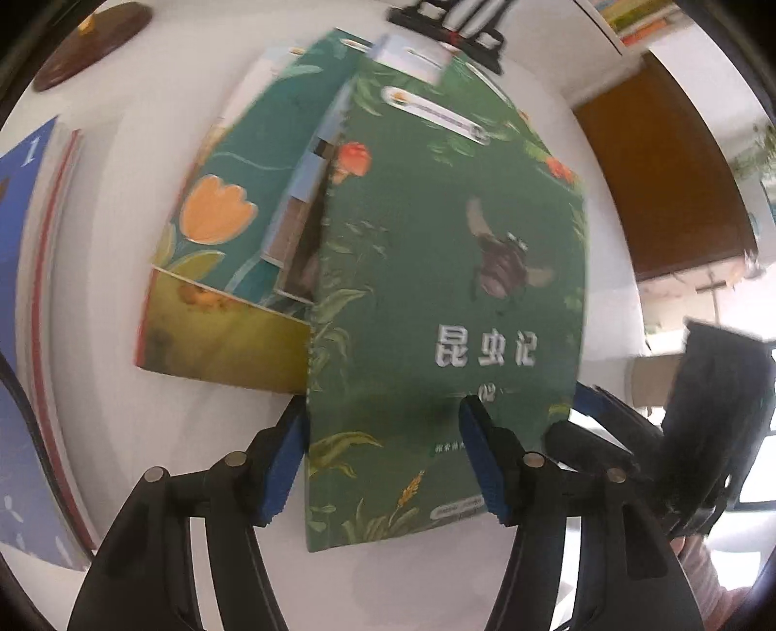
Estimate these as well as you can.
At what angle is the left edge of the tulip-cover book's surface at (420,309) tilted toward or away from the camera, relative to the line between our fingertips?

Toward the camera by 22 deg.

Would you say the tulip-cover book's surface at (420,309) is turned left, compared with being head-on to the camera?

No.

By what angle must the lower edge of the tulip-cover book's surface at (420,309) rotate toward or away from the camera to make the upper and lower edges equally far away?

Turn it toward the camera by 2 deg.

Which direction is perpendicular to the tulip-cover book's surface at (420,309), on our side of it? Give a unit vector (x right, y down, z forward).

[0.40, 0.04, -0.92]

